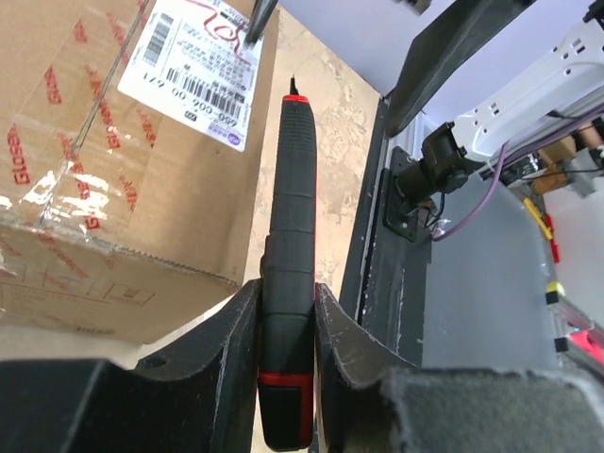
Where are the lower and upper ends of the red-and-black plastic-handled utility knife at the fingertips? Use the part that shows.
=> [283, 450] and [297, 78]
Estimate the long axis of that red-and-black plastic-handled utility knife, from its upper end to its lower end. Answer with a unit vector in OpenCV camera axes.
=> [-0.02, 0.90, -0.44]
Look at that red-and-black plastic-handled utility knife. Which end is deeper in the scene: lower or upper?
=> The upper end.
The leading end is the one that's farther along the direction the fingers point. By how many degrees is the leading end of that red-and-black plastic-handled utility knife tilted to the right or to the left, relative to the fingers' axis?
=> 1 degree to the right.
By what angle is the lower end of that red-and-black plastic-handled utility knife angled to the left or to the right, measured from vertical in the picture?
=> 2 degrees to the left.
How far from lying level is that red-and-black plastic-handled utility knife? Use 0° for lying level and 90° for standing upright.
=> 3 degrees.
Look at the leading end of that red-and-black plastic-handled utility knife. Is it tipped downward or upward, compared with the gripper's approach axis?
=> Upward.
